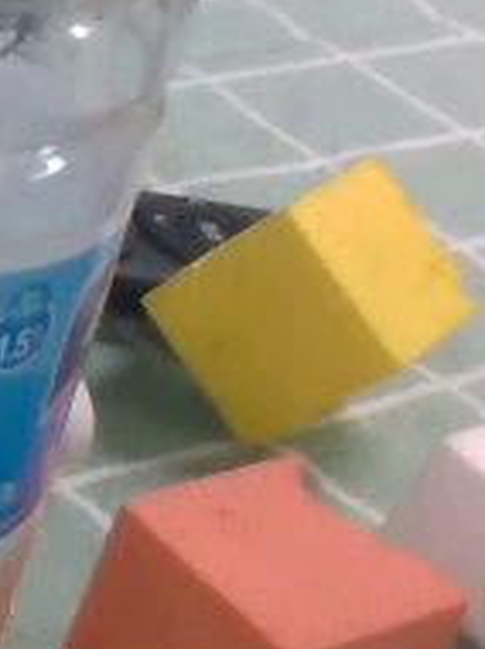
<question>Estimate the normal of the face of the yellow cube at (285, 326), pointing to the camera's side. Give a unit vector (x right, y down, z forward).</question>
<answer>(-0.54, 0.14, -0.83)</answer>
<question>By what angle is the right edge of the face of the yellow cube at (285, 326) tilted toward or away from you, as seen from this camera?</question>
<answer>Toward by 32°</answer>
